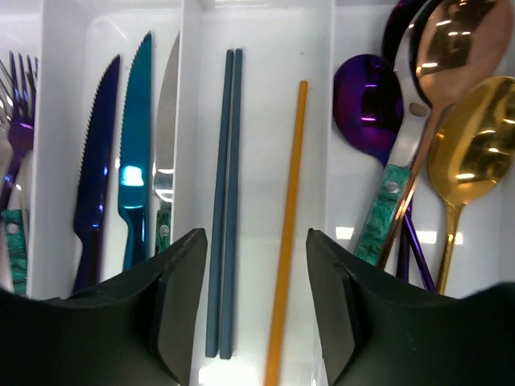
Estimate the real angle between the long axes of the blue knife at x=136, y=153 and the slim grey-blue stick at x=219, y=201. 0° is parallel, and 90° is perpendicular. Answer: 3°.
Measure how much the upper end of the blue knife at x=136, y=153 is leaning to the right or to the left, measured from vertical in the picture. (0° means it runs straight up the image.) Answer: 1° to the right.
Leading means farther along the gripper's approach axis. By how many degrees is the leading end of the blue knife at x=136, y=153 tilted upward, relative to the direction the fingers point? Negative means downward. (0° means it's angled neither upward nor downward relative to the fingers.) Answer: 40
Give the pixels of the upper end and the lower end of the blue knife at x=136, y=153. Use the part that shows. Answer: x=140, y=30 and x=134, y=269
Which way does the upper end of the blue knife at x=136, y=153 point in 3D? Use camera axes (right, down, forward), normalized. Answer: x=0.01, y=-1.00, z=0.01
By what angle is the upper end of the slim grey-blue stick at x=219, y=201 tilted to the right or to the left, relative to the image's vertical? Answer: 4° to the right.
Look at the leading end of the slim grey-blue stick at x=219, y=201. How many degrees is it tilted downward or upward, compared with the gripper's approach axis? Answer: 40° upward.
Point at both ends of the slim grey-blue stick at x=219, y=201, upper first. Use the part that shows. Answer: x=230, y=50 and x=210, y=356
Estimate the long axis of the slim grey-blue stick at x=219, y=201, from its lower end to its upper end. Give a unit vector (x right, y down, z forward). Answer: x=0.06, y=-1.00, z=0.01
